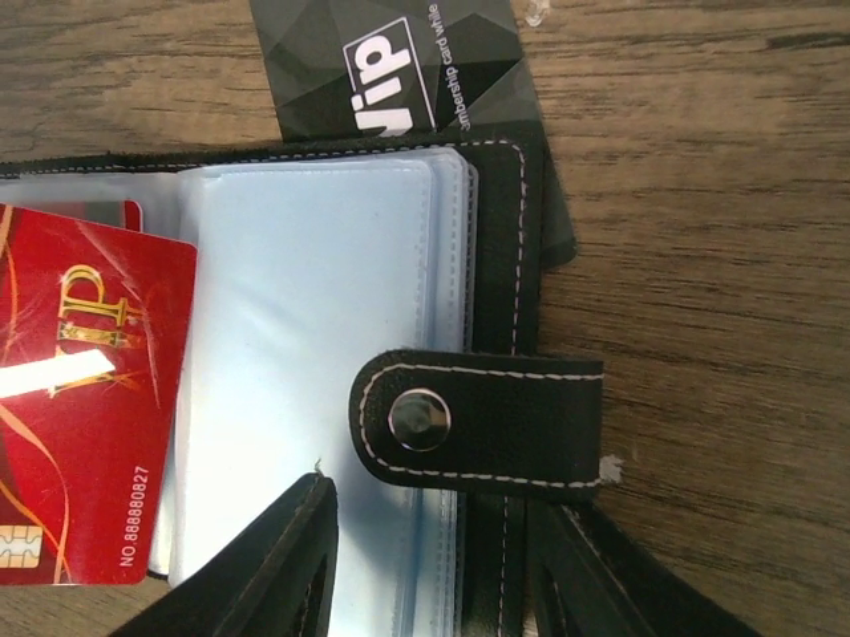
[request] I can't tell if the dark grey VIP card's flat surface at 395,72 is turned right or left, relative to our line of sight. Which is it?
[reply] left
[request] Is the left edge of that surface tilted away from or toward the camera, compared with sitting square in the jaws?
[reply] away
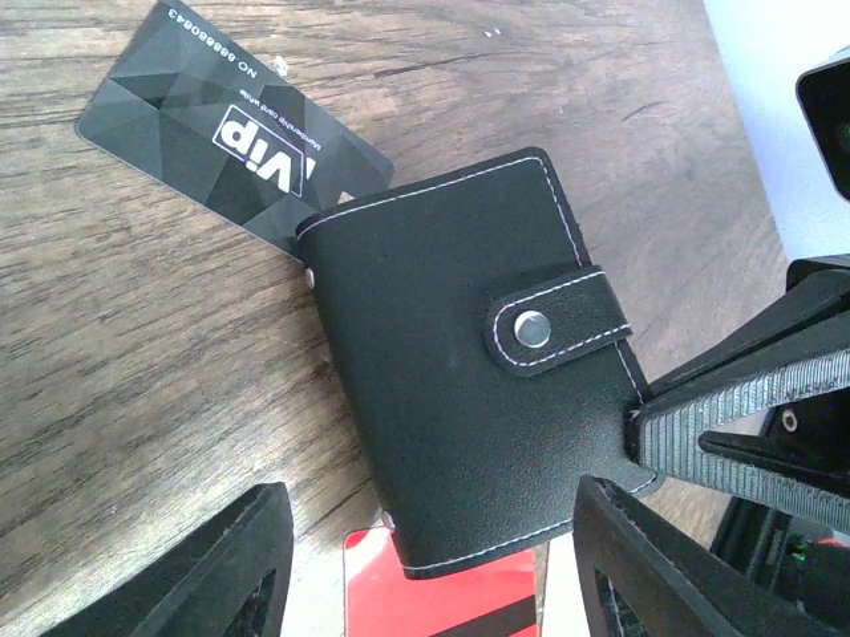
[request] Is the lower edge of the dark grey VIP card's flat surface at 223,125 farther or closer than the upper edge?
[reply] closer
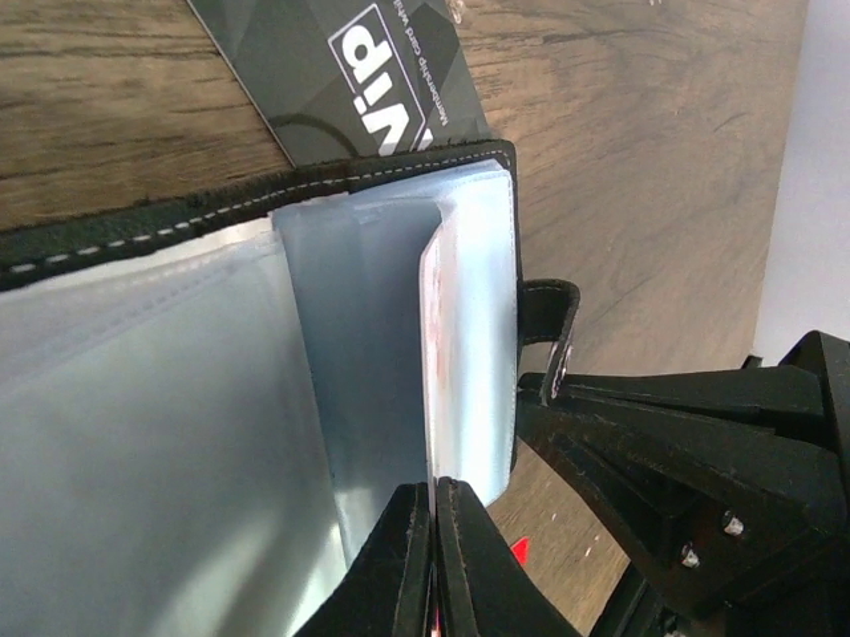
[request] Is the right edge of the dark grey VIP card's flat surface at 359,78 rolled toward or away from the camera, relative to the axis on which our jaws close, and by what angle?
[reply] away by 49°
